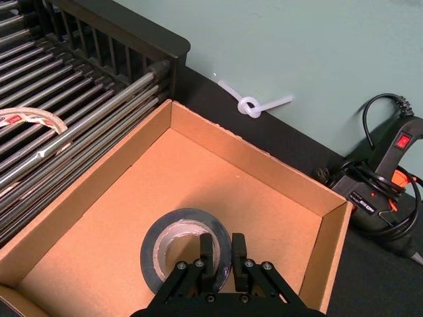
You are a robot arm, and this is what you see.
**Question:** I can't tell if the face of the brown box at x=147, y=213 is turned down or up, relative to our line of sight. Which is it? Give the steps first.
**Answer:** Normal (right, down, forward): [0.16, -0.57, -0.81]
Result: up

